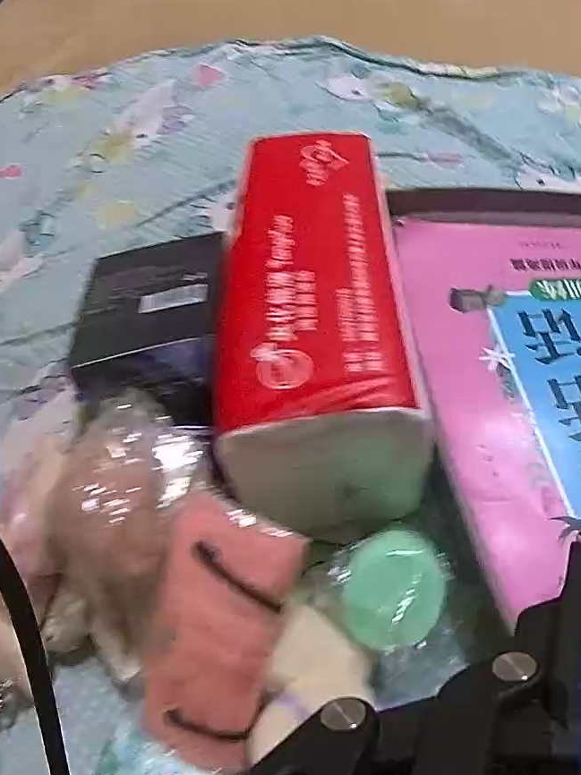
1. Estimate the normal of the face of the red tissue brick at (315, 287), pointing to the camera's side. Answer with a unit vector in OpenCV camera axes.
[-0.10, -0.58, -0.81]
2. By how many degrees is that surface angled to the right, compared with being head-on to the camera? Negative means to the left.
-3
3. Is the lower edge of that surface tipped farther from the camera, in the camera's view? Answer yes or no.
no
